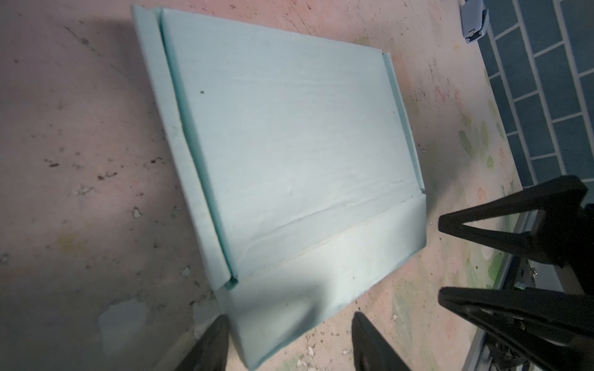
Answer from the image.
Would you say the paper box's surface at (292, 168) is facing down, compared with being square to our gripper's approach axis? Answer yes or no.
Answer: no
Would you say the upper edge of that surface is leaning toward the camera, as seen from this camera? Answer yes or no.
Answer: no
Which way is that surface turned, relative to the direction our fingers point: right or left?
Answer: right
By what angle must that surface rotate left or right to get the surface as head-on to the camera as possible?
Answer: turn it 31° left
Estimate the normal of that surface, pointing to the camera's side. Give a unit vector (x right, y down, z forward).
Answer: [0.52, -0.22, -0.83]
